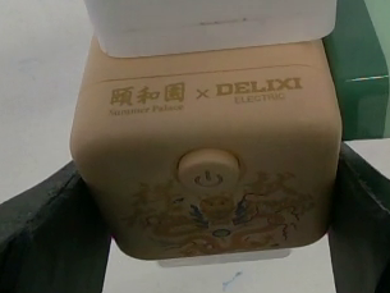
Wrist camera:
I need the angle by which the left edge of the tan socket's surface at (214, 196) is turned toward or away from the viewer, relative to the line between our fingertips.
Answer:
toward by 4°
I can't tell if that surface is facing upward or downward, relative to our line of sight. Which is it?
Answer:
down
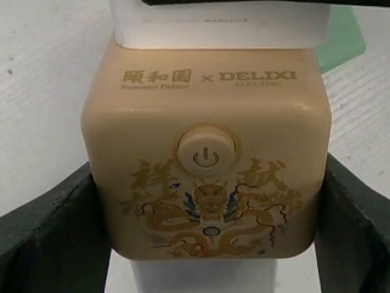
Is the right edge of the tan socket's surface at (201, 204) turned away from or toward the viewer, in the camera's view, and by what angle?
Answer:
toward by 3°
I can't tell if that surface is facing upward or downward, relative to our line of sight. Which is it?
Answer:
down
